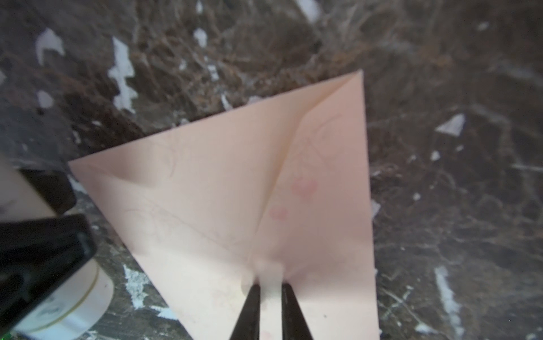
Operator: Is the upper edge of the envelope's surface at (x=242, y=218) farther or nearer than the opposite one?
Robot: nearer
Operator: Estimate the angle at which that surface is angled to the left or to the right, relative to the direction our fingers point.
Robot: left by 7 degrees
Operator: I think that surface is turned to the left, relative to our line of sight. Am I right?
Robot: yes
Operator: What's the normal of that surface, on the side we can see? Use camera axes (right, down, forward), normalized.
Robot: [-0.10, 0.43, -0.90]
